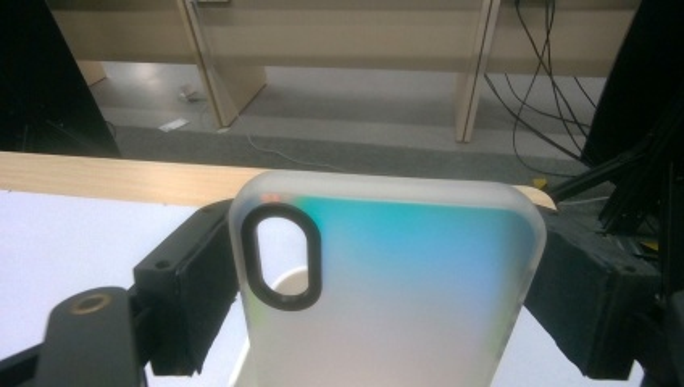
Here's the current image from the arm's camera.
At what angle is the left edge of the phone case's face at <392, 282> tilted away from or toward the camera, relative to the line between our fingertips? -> 3 degrees away from the camera
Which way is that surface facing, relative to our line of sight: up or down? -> down
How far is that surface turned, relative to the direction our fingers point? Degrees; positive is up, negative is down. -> -8
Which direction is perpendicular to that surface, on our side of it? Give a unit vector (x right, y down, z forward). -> (-0.04, 0.44, -0.90)
